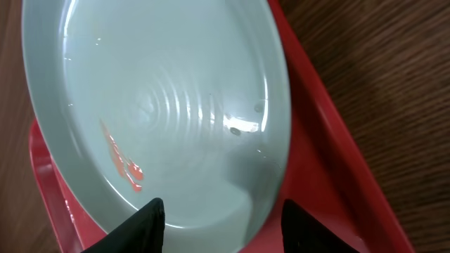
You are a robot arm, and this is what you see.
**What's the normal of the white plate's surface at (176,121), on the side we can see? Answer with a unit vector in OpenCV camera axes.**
(-0.50, 0.19, -0.85)

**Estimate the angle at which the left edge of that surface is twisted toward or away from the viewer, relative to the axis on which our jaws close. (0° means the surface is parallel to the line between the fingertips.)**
30 deg away

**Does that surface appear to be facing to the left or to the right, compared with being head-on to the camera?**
left

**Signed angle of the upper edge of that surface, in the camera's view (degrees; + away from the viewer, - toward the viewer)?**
-13

